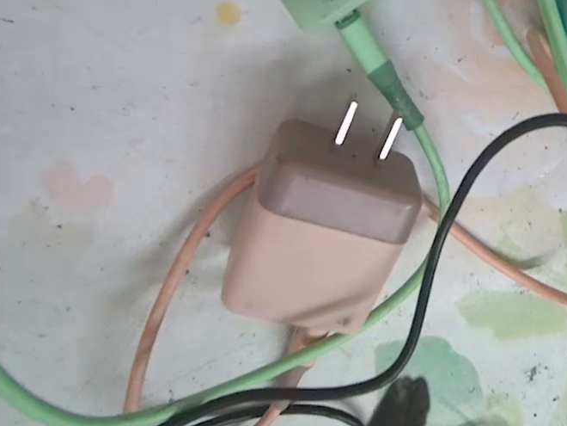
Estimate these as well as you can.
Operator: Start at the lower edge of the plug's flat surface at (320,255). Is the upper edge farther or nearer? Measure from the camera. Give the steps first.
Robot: Normal (right, down, forward): x=-0.09, y=0.57, z=-0.82
Result: Nearer
